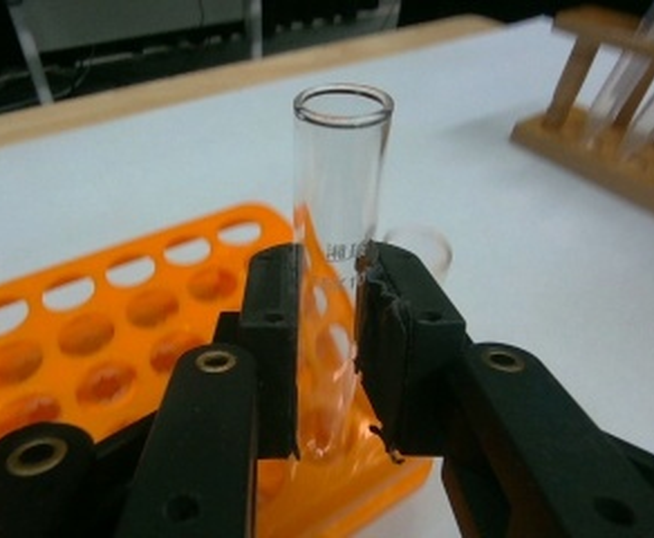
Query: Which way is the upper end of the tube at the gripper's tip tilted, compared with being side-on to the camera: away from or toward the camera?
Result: Toward the camera.
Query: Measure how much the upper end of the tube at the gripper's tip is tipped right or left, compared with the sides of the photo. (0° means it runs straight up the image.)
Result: 5° right.
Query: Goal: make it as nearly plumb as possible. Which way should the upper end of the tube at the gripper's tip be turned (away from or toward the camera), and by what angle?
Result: Turn it 11° toward the camera.
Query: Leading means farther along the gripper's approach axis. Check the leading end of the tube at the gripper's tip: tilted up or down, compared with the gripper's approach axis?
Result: Down.
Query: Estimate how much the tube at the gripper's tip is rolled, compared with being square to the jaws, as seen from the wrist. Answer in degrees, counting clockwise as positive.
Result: 1
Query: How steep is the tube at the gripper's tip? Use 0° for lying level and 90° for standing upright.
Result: 79°.
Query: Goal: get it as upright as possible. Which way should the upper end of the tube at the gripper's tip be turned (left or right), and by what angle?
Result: Turn it 1° right.
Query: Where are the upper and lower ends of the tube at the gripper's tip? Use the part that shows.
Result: <349, 85> and <315, 460>
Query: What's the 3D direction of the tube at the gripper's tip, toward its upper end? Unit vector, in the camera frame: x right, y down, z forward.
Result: x=0.07, y=-0.84, z=-0.54
